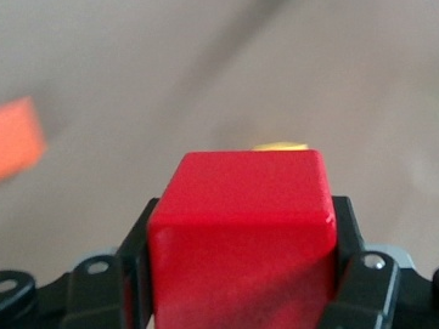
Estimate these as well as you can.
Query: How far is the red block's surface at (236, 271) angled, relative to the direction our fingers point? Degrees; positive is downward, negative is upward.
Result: 0
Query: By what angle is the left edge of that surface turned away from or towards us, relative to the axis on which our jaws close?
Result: 1 degree away
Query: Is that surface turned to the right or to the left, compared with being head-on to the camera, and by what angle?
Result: 7 degrees left
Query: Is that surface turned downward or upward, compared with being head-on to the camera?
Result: Down
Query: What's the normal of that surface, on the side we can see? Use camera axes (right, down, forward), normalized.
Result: (-0.14, 0.34, -0.93)
